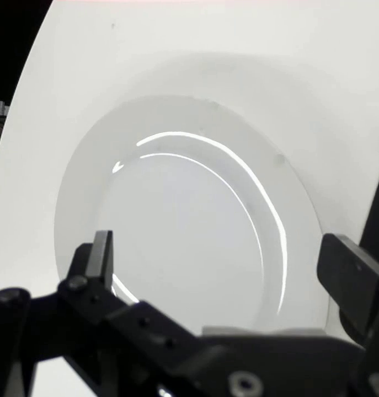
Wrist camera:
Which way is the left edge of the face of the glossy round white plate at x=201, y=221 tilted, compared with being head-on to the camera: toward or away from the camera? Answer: Away from the camera.
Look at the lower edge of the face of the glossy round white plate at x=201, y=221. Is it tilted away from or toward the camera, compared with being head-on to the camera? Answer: Away from the camera.
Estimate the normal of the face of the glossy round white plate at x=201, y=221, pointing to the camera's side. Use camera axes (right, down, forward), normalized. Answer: (-0.53, 0.07, -0.84)
